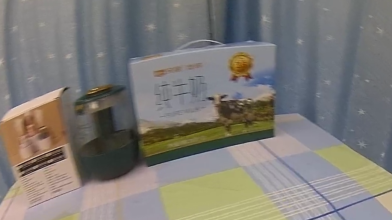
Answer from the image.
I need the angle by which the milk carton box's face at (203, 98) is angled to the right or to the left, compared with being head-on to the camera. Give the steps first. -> Normal (right, down, forward): (0.20, 0.21, -0.96)
Result: 13 degrees right
